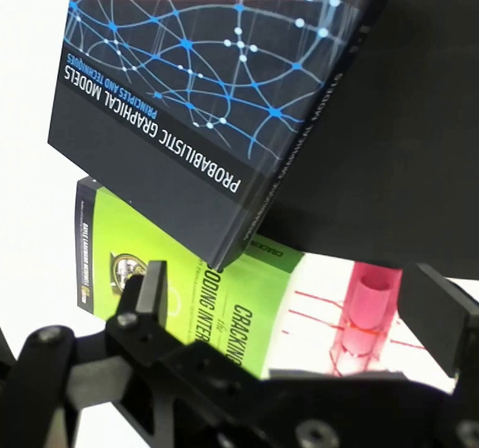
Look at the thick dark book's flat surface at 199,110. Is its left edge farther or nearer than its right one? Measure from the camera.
farther
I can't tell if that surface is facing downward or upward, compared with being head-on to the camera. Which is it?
downward
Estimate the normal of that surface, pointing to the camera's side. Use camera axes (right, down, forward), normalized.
(-0.47, 0.36, -0.80)
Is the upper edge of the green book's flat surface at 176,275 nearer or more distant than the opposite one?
nearer
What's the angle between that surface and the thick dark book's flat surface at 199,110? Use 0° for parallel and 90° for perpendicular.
1 degree
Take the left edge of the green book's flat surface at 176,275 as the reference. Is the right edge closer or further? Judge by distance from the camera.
closer
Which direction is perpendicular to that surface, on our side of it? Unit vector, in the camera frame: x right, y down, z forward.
(-0.46, 0.35, -0.81)
